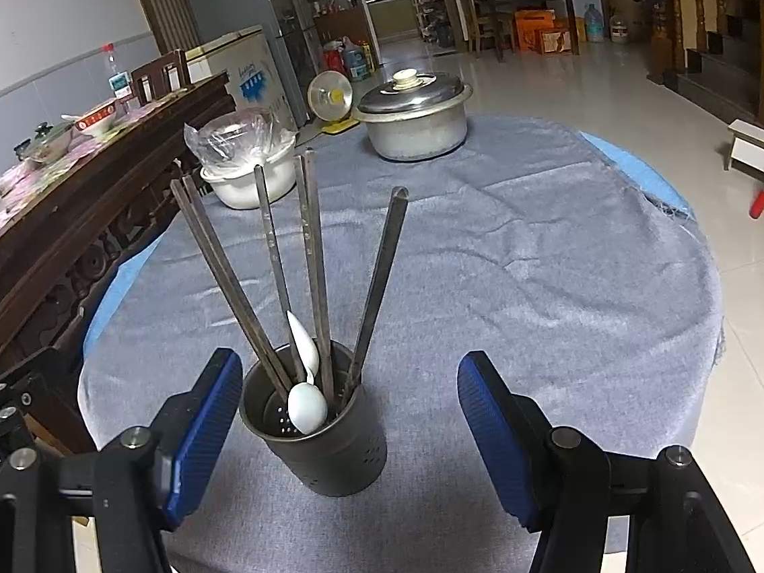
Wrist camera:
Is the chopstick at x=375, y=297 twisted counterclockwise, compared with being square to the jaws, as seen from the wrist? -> no
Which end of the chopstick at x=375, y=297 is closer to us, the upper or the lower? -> the upper end
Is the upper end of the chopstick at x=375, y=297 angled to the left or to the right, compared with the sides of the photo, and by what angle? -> 15 deg to the right
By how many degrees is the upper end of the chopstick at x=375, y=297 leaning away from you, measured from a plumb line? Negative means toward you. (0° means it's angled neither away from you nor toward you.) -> -9
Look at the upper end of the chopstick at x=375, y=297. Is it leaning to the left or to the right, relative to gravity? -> to the right
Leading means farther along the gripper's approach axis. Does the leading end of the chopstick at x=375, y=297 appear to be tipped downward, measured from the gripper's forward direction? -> yes
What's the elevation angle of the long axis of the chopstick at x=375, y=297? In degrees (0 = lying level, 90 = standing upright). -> 67 deg
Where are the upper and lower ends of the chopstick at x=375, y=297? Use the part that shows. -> x=403, y=187 and x=345, y=406
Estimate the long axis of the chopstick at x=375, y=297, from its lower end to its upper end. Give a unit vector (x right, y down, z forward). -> [0.19, -0.70, -0.68]
